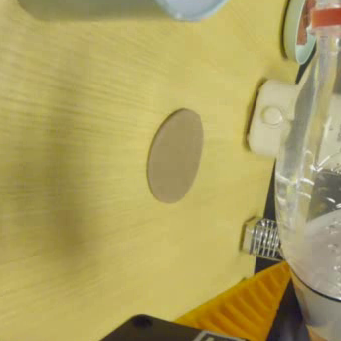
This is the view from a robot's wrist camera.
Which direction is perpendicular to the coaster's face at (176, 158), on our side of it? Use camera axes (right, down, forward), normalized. (0.78, 0.22, -0.58)
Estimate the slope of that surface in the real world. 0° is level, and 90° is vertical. 0 degrees.
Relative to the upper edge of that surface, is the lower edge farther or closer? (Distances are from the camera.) Farther.
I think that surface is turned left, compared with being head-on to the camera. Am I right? No.
